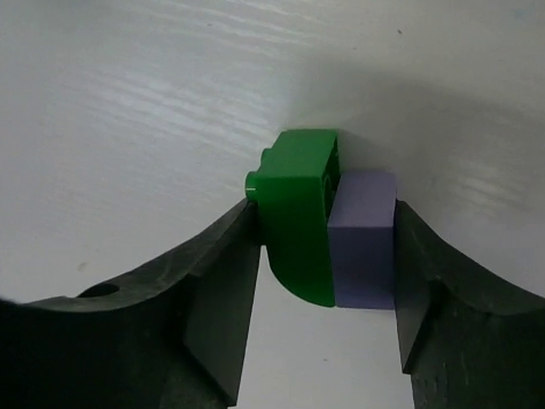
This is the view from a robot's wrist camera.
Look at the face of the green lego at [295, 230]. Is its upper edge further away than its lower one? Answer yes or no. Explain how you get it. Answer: Normal (right, down, forward): x=-0.30, y=0.51, z=-0.81
Result: No.
